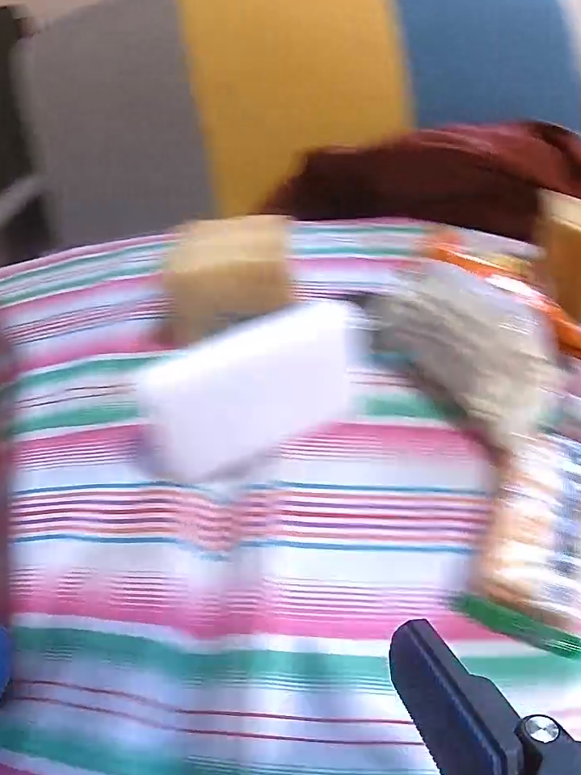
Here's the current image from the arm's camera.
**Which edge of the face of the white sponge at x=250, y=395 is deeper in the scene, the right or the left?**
Right.

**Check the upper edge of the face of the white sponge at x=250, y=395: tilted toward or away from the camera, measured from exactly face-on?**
Toward.

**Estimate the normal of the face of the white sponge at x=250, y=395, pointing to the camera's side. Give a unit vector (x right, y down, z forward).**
[0.40, 0.52, -0.75]

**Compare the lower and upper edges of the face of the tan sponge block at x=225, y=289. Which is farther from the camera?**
Lower.

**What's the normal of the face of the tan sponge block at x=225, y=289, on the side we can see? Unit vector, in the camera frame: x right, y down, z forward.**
[0.19, 0.59, -0.79]

